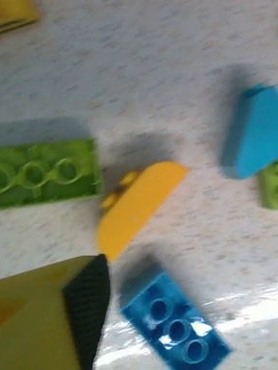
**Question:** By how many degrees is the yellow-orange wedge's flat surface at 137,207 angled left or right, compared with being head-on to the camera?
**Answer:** right by 6°

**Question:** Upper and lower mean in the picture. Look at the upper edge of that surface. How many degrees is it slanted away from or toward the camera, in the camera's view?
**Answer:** toward by 8°

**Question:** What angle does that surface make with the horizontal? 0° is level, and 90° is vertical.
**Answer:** 2°

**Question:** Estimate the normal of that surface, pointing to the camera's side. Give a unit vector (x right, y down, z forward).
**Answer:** [0.11, 0.08, -0.99]

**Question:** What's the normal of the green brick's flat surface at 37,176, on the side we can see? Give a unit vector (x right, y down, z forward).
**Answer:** [0.11, 0.07, -0.99]

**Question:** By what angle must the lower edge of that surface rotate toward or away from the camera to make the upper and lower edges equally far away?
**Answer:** turn it toward the camera by 3°

